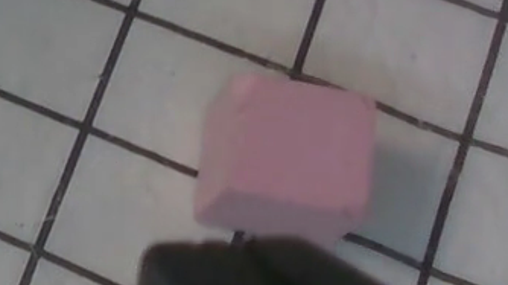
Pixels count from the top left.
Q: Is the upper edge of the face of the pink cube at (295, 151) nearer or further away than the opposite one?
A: further away
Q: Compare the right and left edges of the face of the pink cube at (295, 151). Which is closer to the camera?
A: left
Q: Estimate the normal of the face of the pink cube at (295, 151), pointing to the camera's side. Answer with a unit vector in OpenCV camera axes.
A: [0.27, -0.27, -0.92]
